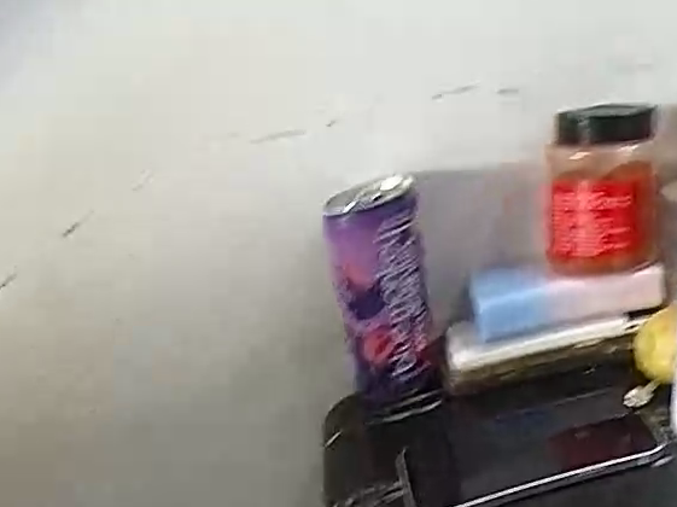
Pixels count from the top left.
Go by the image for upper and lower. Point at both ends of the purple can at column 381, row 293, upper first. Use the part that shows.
column 364, row 183 and column 404, row 404

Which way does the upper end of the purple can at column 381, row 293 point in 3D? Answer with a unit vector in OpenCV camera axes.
(-0.25, -0.92, -0.30)

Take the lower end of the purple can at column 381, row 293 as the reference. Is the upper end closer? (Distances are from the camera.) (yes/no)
Yes

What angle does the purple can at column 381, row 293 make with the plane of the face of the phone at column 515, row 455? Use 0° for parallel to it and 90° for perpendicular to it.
90 degrees

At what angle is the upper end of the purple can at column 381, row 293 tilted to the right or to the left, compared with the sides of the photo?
Left by 10 degrees

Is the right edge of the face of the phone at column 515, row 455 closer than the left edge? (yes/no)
Yes

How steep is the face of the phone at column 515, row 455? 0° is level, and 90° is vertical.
2 degrees

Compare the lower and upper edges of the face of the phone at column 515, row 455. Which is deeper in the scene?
Upper

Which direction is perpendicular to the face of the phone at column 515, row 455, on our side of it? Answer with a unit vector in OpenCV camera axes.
(-0.25, -0.92, -0.31)

